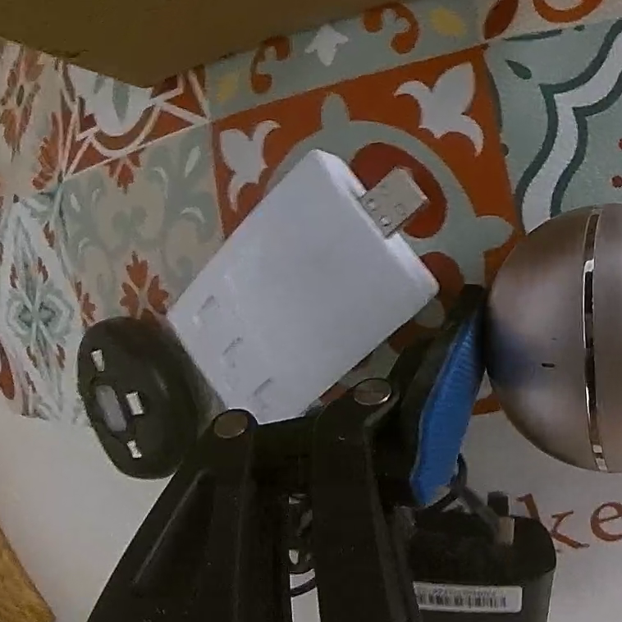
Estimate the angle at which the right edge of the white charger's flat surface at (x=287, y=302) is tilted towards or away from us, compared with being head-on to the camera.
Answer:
29° towards
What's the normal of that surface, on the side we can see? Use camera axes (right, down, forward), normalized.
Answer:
(-0.44, 0.22, -0.87)
